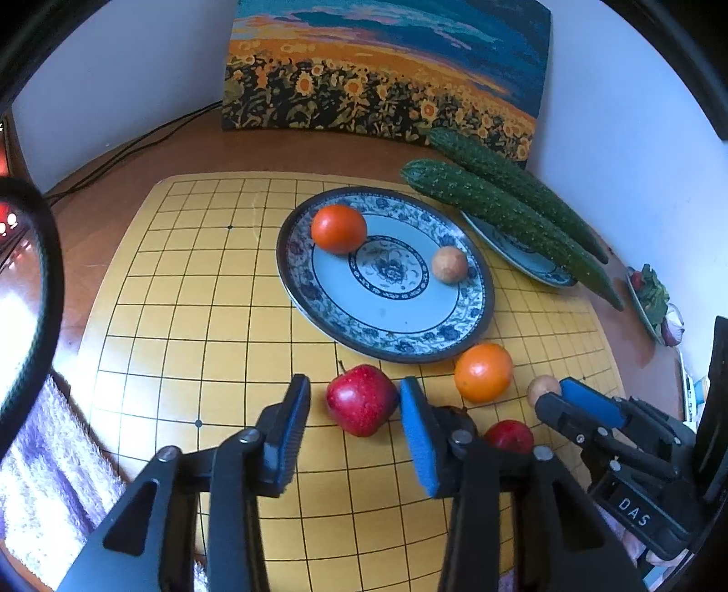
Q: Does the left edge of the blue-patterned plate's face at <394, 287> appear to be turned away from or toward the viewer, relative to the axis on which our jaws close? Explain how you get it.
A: Normal (right, down, forward): (0.24, -0.58, -0.78)
Line between the fingertips: (1.00, 0.01, 0.05)
Result: Toward the viewer.
